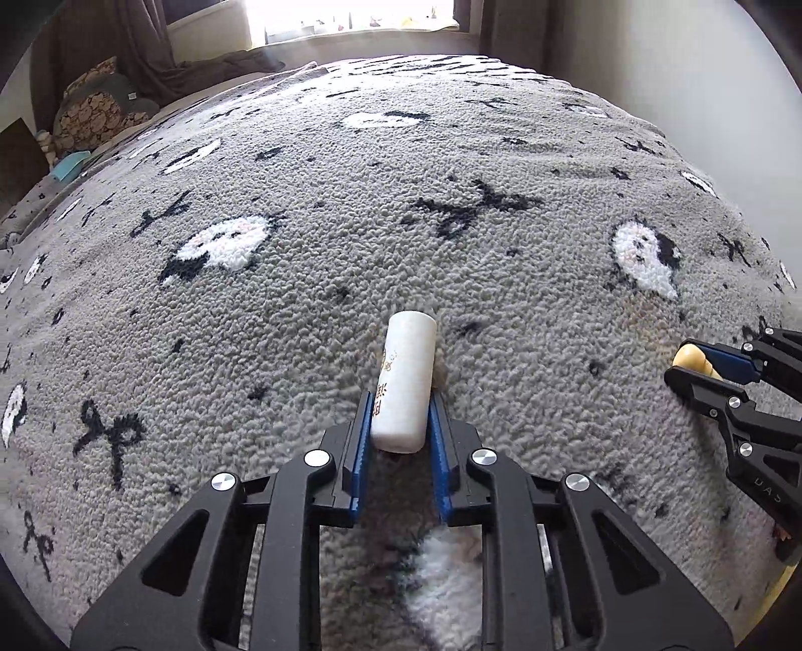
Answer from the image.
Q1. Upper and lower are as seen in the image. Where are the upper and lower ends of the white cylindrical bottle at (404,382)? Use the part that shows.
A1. (413,311) and (394,452)

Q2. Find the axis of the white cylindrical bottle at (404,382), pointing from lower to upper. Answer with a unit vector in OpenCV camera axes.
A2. x=0.12, y=-0.81, z=0.57

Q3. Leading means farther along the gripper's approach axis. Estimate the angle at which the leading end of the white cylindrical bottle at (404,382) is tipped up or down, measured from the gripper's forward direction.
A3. up by 39 deg

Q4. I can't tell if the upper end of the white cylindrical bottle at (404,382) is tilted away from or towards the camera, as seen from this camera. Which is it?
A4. away

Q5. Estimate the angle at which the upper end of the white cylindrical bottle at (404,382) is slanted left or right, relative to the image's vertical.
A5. right by 8 deg

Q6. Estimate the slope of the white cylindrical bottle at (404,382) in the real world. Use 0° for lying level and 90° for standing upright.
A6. 2 deg

